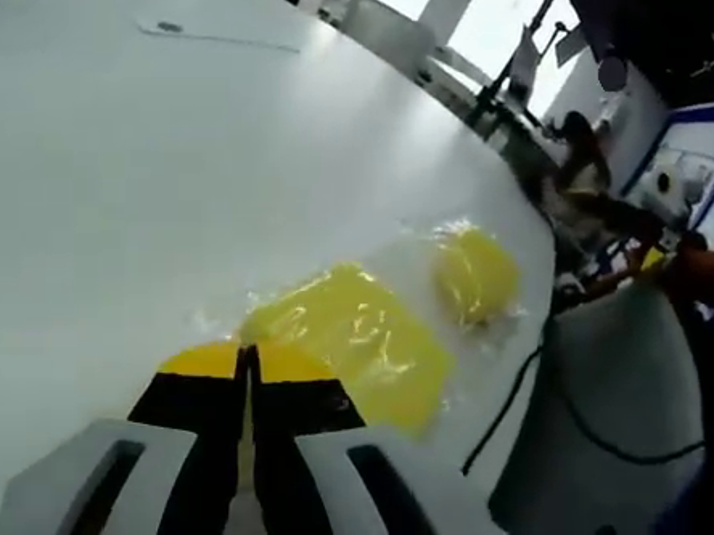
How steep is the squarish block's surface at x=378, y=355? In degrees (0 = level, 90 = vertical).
3°
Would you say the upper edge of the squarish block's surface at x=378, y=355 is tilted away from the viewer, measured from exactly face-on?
Yes
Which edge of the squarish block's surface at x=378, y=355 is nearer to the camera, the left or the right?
The left edge
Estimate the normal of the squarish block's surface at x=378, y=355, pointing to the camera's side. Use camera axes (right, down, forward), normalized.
x=0.54, y=-0.52, z=-0.66
